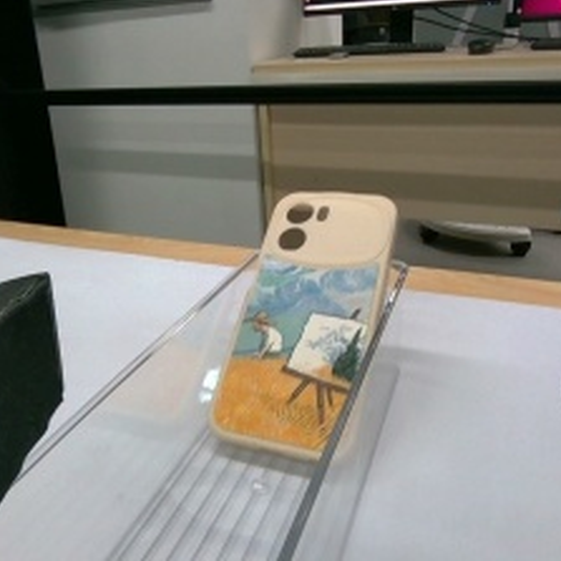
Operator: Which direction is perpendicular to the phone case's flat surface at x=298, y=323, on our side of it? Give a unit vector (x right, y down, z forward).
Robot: (-0.24, -0.53, -0.81)
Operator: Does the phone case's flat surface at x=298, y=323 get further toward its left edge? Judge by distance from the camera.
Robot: Yes.
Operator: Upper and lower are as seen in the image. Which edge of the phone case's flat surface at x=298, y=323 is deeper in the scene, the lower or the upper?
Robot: The upper edge.
